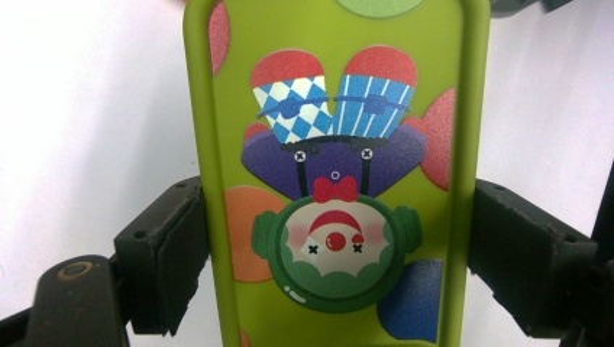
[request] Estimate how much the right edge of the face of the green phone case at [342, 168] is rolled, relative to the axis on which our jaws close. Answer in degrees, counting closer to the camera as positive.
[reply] 3
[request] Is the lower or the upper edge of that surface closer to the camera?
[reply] The upper edge
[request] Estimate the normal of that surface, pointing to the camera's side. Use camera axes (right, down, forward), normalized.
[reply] x=-0.05, y=0.21, z=-0.98
